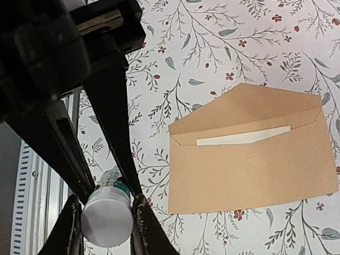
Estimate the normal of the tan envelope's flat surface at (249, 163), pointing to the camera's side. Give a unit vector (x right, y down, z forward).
x=-0.29, y=-0.34, z=-0.90

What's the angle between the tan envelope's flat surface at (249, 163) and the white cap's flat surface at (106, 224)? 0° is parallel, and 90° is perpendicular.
34 degrees

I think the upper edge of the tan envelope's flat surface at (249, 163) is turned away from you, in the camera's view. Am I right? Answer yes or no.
yes

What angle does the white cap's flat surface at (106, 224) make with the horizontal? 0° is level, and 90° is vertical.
34 degrees

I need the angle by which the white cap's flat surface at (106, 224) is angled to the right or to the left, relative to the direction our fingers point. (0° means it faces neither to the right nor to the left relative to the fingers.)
7 degrees left

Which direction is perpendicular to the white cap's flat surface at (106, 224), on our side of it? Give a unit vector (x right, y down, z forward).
x=0.14, y=0.04, z=-0.99

